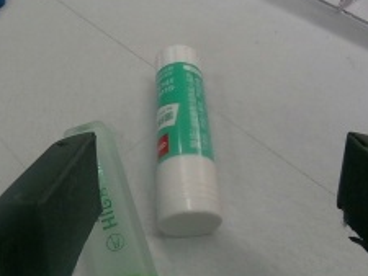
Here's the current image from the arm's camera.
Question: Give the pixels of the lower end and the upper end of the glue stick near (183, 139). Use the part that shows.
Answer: (189, 235) and (178, 45)

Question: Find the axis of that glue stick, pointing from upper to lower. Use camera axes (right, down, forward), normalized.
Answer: x=0.05, y=0.82, z=-0.57

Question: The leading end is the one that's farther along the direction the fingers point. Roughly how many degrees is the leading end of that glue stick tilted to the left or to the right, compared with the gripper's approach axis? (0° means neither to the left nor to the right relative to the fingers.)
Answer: Left by 4 degrees.

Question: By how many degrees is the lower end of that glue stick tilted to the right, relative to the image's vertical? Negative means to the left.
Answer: 3

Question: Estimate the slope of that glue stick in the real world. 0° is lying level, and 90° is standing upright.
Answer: 1 degree.

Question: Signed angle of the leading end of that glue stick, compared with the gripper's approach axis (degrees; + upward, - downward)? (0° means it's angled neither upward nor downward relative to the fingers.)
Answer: 37

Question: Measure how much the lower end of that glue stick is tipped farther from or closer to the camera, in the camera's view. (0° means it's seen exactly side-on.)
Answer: Closer by 38 degrees.

